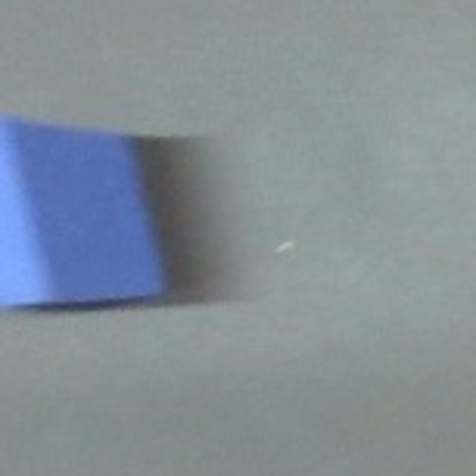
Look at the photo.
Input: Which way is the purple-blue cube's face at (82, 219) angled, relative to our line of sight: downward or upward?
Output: Upward.
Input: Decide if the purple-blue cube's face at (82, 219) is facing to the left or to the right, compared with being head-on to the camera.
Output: To the right.
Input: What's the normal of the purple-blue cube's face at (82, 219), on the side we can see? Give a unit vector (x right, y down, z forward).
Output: (0.85, -0.14, -0.51)
